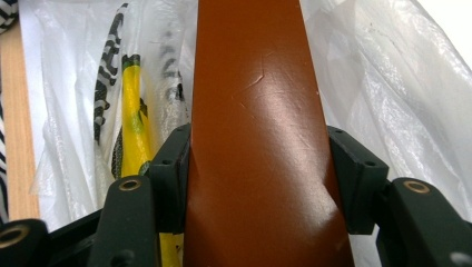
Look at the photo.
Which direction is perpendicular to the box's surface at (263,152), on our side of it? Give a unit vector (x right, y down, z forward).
(0.00, -0.41, -0.91)
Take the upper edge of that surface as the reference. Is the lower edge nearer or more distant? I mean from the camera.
Nearer.
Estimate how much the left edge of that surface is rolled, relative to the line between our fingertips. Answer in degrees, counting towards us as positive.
0
